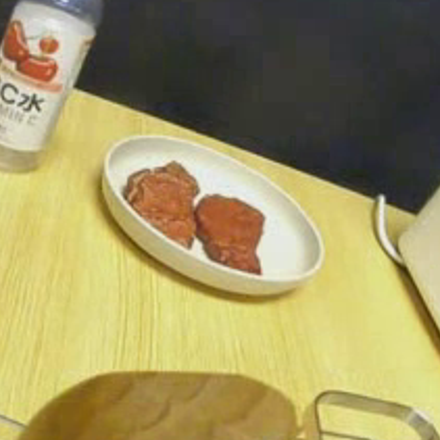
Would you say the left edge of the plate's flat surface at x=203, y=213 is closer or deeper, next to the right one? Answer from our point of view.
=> Closer.
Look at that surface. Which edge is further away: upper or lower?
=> The upper edge.
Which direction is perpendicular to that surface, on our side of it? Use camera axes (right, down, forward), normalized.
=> (0.47, -0.74, -0.49)
